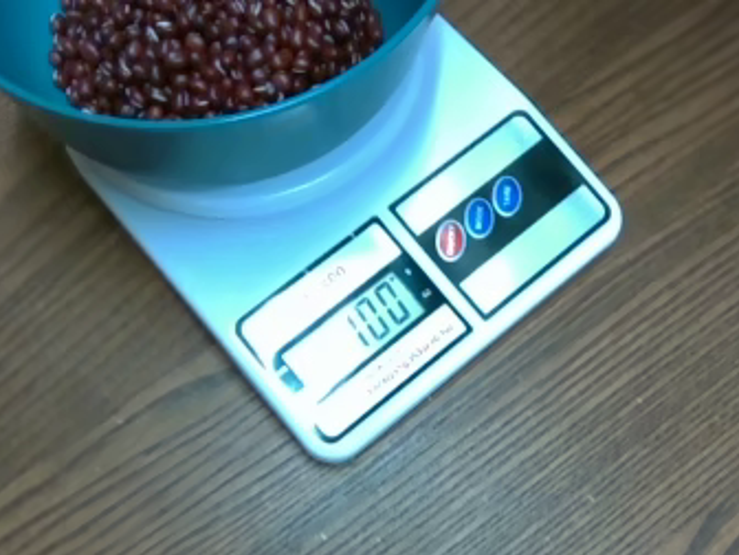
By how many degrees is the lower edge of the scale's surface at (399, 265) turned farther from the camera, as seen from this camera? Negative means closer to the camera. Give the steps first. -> Normal (right, down, forward): x=0.08, y=-0.33, z=-0.94
Result: -20
